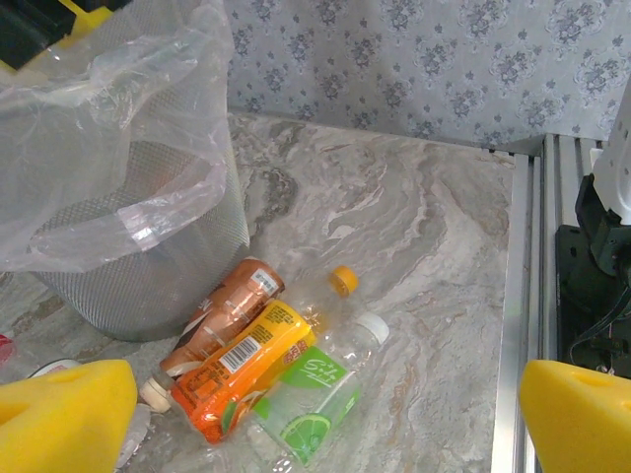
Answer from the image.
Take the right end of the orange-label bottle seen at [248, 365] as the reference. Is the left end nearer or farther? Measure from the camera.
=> Nearer.
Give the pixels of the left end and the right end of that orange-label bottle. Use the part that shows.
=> [190, 420] and [300, 315]
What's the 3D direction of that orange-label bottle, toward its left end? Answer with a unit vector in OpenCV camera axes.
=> (-0.68, 0.58, -0.46)
